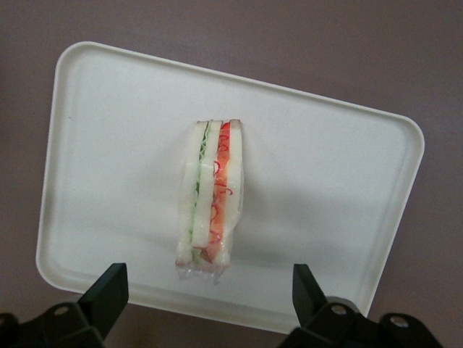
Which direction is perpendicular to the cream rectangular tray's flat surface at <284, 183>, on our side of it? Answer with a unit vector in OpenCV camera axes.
(0.00, 0.16, -0.99)

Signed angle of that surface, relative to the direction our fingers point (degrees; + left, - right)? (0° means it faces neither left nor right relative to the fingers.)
0

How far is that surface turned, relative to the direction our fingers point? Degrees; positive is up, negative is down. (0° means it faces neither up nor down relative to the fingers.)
0

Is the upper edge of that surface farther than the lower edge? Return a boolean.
false

